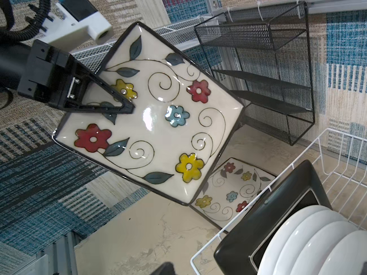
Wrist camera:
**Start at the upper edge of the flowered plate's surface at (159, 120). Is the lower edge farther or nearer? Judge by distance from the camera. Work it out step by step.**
Normal (right, down, forward): [-0.05, -0.10, -0.99]
Result: nearer

